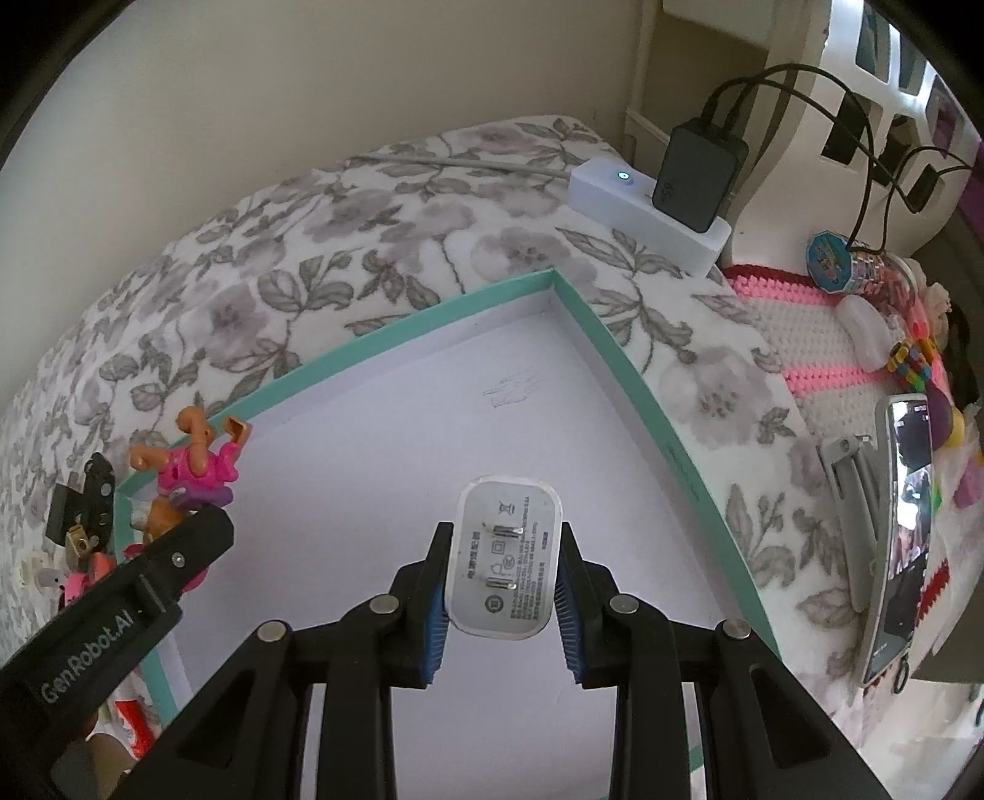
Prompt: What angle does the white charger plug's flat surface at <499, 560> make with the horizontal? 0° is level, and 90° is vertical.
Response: 5°

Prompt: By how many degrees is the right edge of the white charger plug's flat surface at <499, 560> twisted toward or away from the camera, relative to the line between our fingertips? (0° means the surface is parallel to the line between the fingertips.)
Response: 0°

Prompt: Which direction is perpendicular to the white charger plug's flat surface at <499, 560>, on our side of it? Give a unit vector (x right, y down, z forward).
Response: x=-0.01, y=-0.37, z=-0.93

